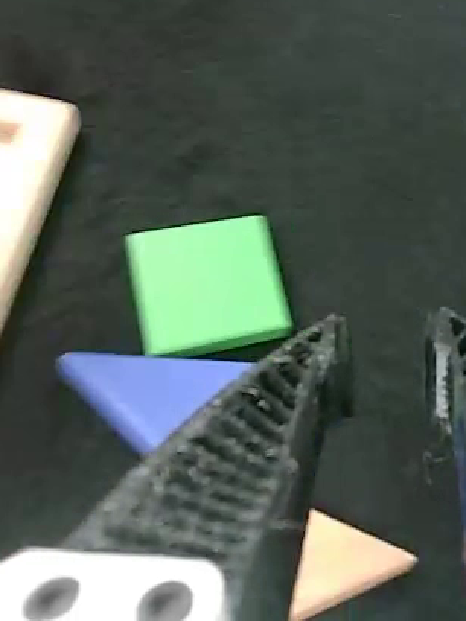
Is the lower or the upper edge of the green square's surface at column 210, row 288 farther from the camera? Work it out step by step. Normal (right, down, forward): [0.01, -0.42, -0.91]
Result: upper
